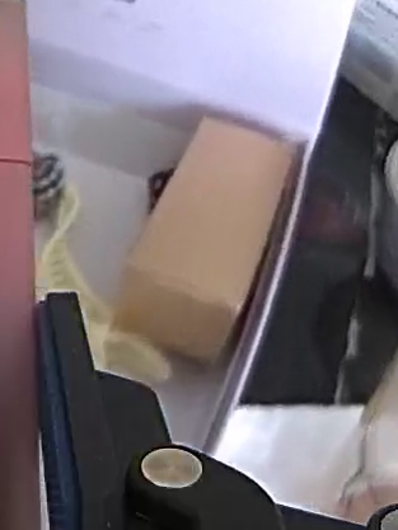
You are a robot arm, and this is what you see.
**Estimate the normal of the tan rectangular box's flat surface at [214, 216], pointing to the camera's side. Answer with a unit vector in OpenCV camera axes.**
x=0.21, y=-0.66, z=-0.72

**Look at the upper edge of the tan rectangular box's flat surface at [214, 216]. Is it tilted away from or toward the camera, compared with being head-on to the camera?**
Away.

